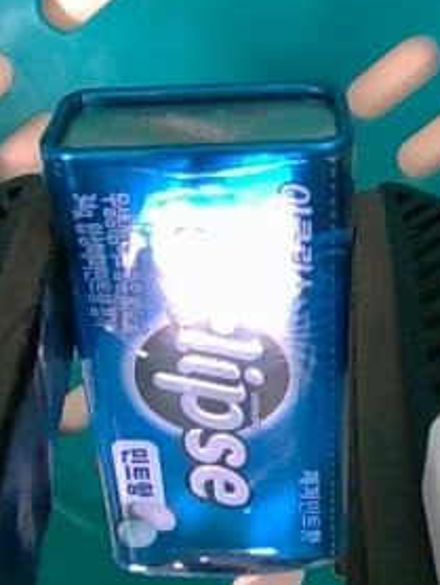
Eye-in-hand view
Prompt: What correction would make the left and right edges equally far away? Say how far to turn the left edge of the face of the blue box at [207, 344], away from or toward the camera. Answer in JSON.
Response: {"turn": "toward", "degrees": 6}

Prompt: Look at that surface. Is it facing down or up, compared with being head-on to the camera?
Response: Down.

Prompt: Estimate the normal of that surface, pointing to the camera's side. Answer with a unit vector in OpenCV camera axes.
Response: x=-0.07, y=0.51, z=-0.86

